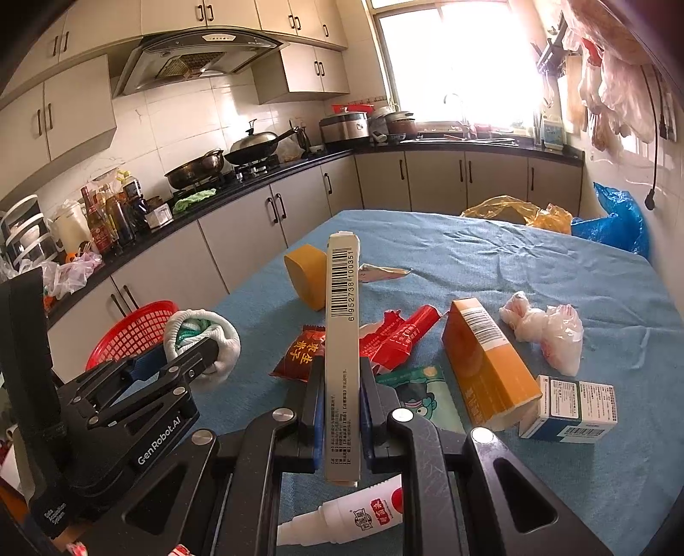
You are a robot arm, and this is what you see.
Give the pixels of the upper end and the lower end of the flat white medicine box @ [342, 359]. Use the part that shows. [341, 231] and [342, 486]
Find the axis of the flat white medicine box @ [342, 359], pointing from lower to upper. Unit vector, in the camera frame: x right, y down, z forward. [-0.01, -0.92, 0.39]
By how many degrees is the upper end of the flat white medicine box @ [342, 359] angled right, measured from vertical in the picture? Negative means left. 0
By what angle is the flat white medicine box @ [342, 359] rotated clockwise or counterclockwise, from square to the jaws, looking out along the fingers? 0°
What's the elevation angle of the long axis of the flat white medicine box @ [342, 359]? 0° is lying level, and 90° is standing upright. 34°
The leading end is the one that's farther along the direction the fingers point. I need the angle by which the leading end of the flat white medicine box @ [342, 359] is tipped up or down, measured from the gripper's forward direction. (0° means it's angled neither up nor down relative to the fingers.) 56° up
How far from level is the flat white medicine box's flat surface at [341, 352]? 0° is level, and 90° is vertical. 35°
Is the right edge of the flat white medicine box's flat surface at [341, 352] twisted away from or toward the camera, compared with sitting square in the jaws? toward the camera
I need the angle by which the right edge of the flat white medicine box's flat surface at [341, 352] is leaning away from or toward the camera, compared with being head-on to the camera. 7° toward the camera
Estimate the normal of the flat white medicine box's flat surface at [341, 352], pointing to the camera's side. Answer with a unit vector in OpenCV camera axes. [-0.12, -0.39, -0.91]
